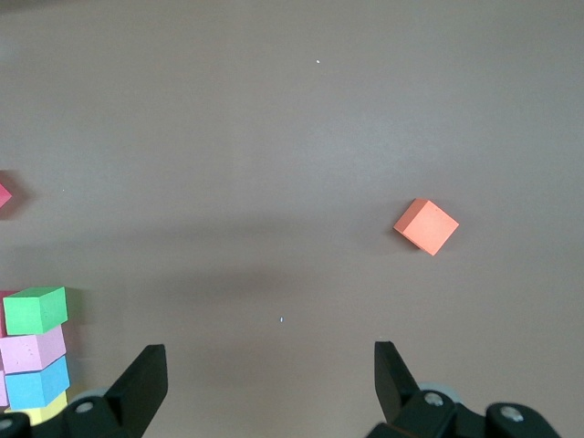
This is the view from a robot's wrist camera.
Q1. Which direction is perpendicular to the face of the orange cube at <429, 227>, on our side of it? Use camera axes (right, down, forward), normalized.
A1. x=-0.08, y=0.09, z=-0.99

